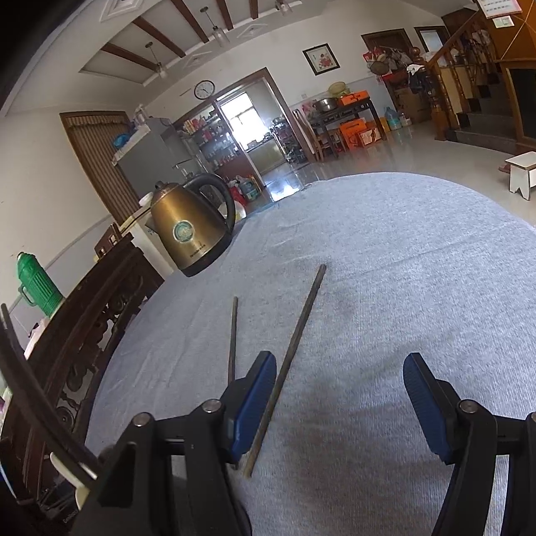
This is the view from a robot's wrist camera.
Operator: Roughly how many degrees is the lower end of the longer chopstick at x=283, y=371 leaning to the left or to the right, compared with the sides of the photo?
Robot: 20° to the left.
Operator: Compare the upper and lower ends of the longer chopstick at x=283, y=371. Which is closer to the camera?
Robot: The lower end.
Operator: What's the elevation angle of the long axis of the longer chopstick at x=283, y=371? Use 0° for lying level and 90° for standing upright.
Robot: 2°.
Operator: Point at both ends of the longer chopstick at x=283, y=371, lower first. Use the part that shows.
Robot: x=246, y=477 and x=324, y=264
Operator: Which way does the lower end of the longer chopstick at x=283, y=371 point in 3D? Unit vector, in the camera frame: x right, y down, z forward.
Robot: (-0.40, 0.67, -0.62)
